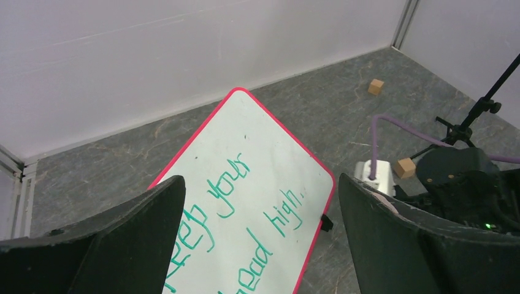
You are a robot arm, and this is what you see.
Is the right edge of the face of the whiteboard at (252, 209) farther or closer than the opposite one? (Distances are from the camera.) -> Farther
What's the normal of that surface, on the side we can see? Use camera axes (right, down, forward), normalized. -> (0.55, -0.28, -0.79)
